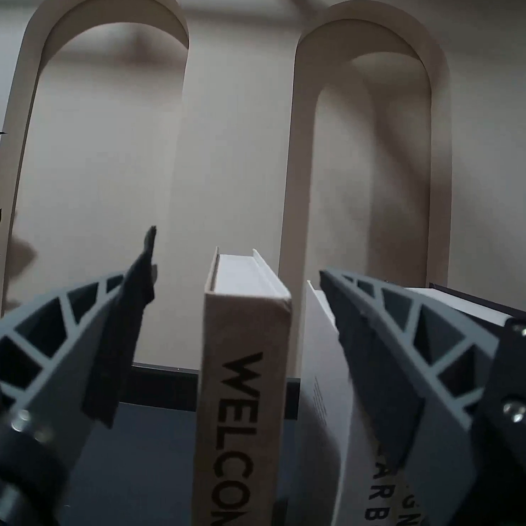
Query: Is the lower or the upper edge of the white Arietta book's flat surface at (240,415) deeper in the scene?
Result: lower
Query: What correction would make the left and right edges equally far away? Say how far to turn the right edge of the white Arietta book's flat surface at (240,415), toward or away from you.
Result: turn it toward me by 3°
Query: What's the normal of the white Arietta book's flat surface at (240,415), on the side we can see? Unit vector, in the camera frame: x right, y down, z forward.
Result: [0.11, 0.15, -0.98]
